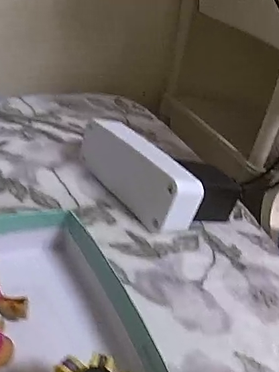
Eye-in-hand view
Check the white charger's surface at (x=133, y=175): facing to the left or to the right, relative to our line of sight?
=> left
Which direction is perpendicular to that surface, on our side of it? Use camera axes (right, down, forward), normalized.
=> x=-0.75, y=0.01, z=-0.67
